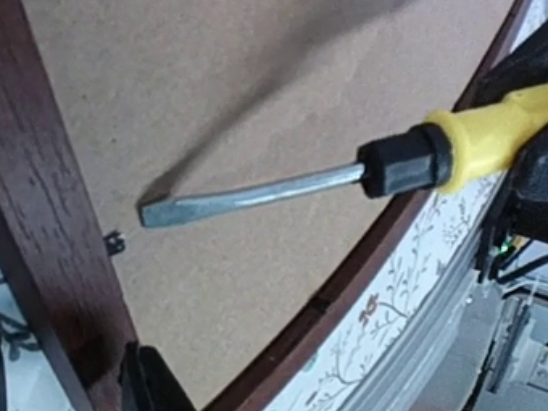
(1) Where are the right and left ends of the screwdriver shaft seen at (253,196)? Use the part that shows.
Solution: (365,170) and (140,218)
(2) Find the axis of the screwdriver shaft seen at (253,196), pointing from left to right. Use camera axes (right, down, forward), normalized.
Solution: [0.94, -0.19, 0.27]
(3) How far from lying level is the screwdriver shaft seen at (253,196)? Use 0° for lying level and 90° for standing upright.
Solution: 35 degrees
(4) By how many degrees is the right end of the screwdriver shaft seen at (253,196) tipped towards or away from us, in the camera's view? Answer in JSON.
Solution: {"direction": "away", "degrees": 14}
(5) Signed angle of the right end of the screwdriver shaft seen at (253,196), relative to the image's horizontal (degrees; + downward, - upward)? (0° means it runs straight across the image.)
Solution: -12
